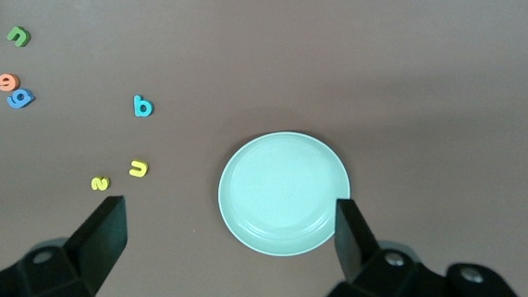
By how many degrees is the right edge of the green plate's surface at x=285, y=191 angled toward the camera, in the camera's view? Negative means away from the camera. -6
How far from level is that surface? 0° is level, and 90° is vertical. 1°
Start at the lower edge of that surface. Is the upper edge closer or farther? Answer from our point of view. Closer
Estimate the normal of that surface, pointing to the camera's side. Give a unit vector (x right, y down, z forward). x=0.04, y=0.31, z=-0.95
